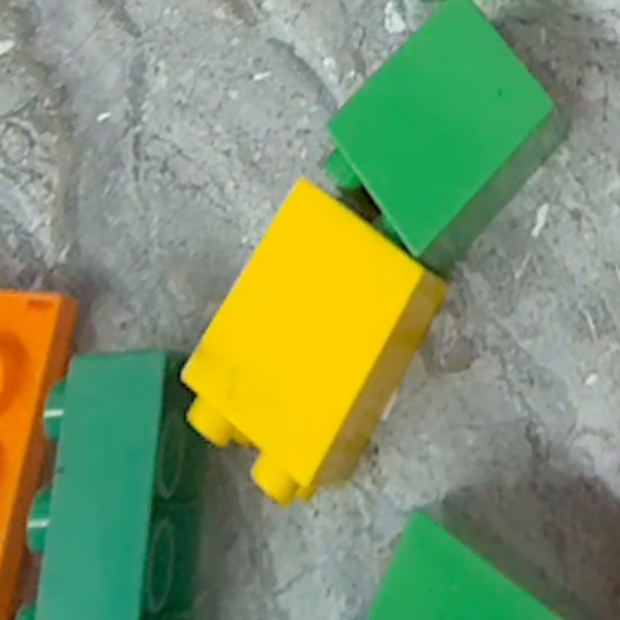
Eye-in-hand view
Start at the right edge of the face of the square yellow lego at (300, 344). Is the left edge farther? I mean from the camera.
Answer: Yes.
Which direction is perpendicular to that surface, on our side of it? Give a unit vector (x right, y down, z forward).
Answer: x=-0.26, y=-0.07, z=-0.96
